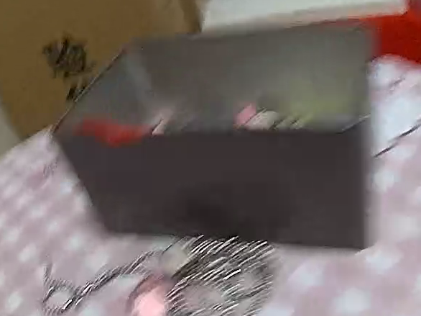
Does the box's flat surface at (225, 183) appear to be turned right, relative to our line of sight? No.
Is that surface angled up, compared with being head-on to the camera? No.
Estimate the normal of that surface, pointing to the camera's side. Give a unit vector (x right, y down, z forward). (-0.29, 0.64, -0.71)
